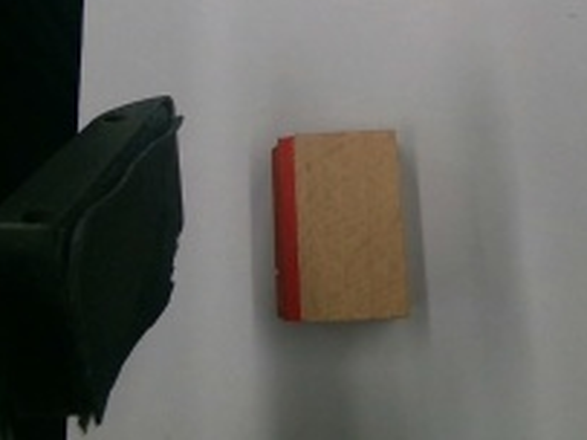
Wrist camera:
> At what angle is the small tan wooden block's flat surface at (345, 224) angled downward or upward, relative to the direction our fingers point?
Upward by 30 degrees.
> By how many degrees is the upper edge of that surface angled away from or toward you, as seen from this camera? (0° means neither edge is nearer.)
0 degrees.
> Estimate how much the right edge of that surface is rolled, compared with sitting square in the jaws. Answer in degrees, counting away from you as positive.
-3
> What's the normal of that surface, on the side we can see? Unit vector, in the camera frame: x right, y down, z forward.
[-0.14, -0.02, -0.99]
